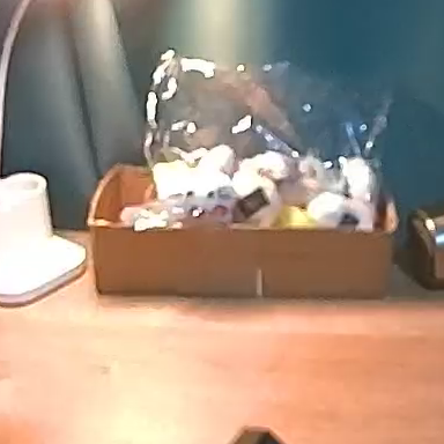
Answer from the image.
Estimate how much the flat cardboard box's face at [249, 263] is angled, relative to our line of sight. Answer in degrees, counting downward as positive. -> 33
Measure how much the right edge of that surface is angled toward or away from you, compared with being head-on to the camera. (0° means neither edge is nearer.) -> Toward me by 2°.
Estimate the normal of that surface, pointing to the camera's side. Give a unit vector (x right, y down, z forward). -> (-0.06, 0.49, -0.87)
